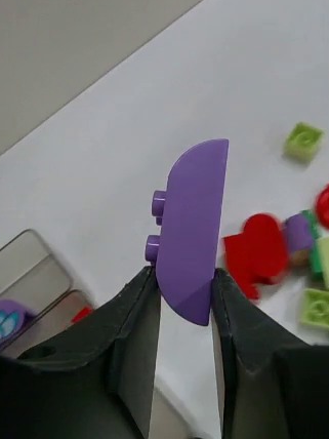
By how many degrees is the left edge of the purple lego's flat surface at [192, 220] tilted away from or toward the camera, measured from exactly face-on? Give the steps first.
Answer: Normal (right, down, forward): x=-0.13, y=-0.20, z=-0.97
Result: away by 4°
